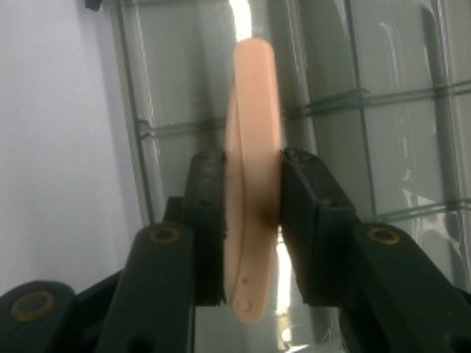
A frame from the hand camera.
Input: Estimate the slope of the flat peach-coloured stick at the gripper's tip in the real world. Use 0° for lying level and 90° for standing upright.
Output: 6 deg.
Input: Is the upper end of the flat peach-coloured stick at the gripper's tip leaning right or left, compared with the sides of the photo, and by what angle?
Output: Right by 3 deg.
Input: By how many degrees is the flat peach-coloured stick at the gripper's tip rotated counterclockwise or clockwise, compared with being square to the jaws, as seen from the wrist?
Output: Clockwise by 1 deg.
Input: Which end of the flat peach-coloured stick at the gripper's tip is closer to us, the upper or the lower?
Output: The upper end.
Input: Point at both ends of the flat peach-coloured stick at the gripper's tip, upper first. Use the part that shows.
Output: (258,37) and (245,322)
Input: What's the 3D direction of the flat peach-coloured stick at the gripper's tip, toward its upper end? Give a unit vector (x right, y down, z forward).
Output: (0.04, -0.98, -0.20)
